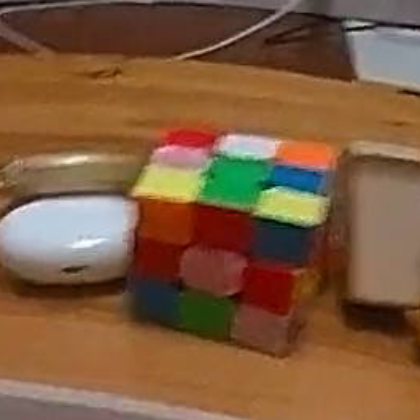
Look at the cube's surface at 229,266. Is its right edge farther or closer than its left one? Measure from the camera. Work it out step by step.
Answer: Normal (right, down, forward): [-0.24, 0.45, -0.86]
Result: Closer
